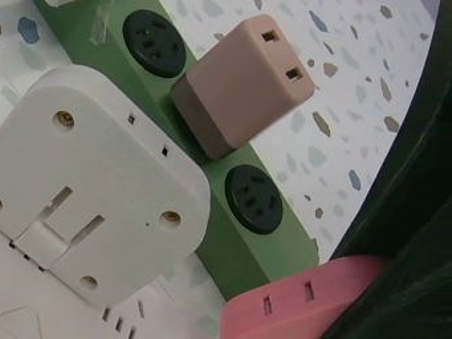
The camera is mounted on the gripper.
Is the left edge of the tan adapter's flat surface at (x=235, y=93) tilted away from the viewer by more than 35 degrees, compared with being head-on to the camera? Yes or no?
No

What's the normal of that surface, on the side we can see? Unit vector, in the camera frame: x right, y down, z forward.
(-0.41, 0.27, -0.87)

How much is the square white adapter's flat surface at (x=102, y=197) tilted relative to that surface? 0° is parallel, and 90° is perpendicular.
25 degrees

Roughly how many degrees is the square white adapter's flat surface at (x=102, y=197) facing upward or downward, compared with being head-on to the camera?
33 degrees downward

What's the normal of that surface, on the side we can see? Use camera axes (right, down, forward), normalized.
(-0.04, 0.49, -0.87)

